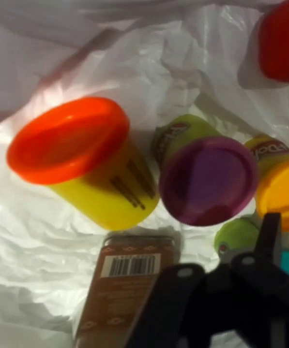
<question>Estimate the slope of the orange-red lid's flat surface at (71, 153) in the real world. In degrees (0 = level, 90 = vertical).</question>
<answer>75 degrees.</answer>
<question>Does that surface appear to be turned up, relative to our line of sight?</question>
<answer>Yes.</answer>
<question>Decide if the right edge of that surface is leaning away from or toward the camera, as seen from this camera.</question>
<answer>Toward.</answer>
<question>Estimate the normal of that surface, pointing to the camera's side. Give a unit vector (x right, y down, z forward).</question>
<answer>(-0.34, -0.58, -0.74)</answer>
